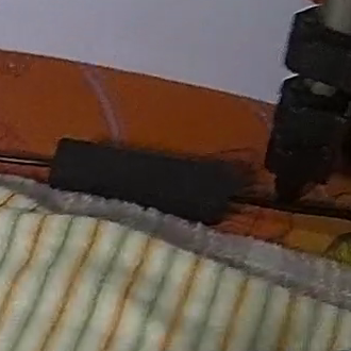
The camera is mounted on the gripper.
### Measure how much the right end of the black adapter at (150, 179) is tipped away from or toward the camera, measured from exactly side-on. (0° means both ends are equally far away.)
Toward by 3 deg

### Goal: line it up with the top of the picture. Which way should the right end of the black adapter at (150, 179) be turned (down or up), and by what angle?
Turn it up by 12 deg

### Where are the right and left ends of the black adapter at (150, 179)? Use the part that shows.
(249, 200) and (50, 159)

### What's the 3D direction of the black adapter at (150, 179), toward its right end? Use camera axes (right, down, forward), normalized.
(0.98, 0.18, -0.01)

